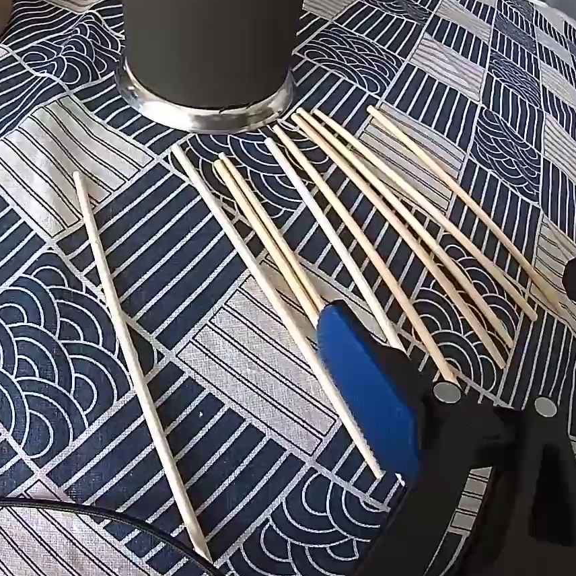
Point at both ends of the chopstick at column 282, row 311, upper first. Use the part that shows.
column 173, row 146 and column 381, row 477
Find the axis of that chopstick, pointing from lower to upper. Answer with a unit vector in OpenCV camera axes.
(-0.55, -0.82, 0.15)
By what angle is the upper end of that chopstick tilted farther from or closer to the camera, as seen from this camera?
farther by 8°
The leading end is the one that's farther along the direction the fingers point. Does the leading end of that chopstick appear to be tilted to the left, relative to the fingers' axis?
yes
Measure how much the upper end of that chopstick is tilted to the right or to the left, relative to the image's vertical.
left by 32°
